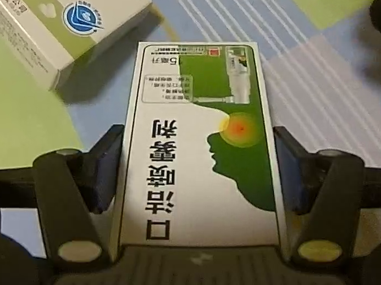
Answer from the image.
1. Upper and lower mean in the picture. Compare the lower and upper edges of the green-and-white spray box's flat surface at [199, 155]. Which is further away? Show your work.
Normal (right, down, forward): x=-0.02, y=-0.59, z=-0.81
Result: upper
